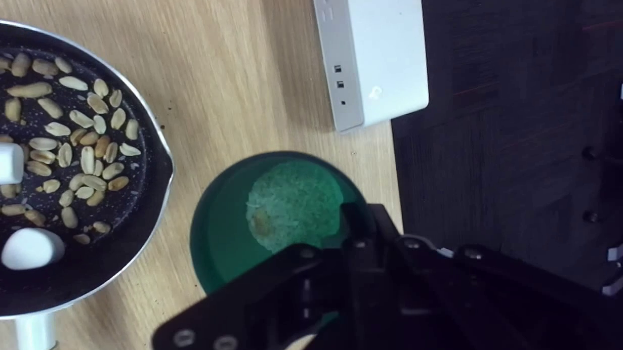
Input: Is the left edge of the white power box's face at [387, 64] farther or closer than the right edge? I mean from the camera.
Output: Closer.
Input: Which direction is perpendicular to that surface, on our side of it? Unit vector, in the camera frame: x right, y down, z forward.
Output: [0.48, 0.23, -0.85]
